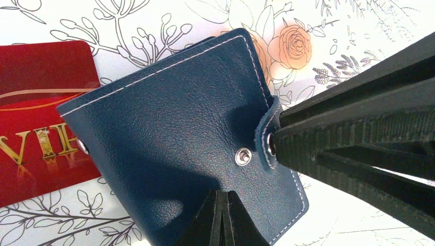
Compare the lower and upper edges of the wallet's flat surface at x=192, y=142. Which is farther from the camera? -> The lower edge.
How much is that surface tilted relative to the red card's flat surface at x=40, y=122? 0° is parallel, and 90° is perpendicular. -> 3°.
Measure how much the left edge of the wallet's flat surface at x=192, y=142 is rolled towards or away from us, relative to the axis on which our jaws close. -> Towards us by 26°.
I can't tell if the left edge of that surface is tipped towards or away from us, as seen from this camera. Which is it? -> Towards us.
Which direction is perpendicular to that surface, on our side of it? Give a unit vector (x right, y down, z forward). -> x=0.42, y=0.10, z=-0.90
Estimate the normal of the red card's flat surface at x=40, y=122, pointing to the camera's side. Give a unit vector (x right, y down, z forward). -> x=0.43, y=0.06, z=-0.90
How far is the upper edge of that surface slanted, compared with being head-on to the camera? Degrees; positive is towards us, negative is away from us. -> 3
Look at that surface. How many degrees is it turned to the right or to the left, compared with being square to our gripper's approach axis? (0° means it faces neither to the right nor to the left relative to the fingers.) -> To the right by 29°.
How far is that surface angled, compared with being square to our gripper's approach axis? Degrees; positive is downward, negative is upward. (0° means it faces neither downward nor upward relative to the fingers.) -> -21
